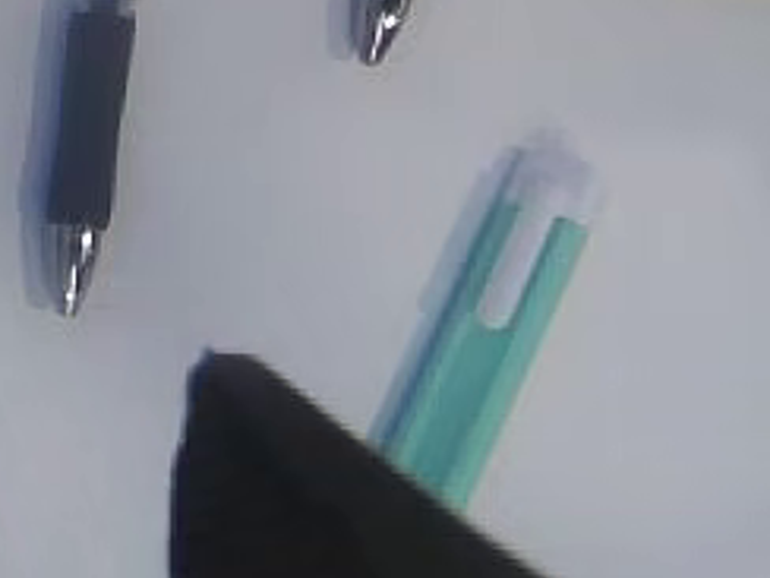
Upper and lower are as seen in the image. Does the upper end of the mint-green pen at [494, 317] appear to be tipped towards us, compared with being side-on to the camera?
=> No
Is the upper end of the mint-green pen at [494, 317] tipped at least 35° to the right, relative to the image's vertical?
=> No
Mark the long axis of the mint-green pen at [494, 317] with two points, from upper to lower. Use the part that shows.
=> [572, 145] and [418, 488]
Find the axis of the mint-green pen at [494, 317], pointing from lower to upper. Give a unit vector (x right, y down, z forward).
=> x=0.41, y=-0.89, z=0.20
